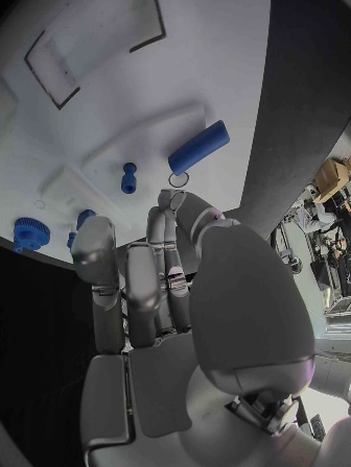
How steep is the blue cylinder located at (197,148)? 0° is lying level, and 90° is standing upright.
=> 1°
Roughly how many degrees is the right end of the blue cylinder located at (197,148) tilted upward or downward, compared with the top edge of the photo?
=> up by 37°
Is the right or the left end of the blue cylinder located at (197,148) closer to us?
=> right
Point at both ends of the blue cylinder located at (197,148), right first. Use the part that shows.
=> (225,129) and (171,169)
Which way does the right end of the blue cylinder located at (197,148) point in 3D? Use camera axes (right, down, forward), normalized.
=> x=0.76, y=-0.38, z=-0.53
